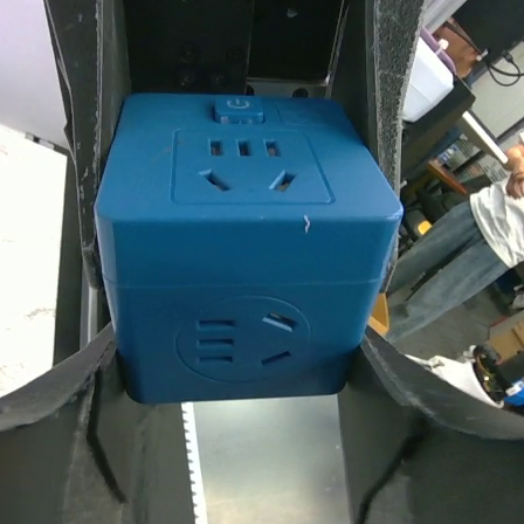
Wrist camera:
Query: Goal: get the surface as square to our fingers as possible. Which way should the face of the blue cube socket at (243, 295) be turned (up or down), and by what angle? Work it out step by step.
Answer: Normal (right, down, forward): [0.14, 0.62, -0.77]
Fingers: [-0.02, -0.77, 0.64]
Result: Turn it 12 deg down
